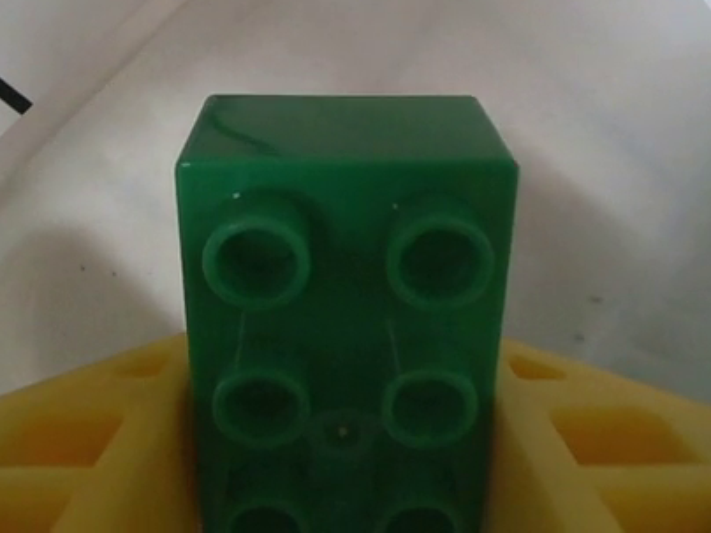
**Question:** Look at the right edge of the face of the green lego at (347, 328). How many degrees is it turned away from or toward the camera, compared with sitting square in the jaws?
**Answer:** 1° away

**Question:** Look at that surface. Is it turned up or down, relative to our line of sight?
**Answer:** down

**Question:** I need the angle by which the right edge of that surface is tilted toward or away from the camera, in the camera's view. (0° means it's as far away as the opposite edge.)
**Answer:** 3° away

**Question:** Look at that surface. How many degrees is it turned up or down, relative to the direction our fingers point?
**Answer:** 11° up

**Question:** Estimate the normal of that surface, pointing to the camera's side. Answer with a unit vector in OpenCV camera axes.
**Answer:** [0.06, 0.47, -0.88]

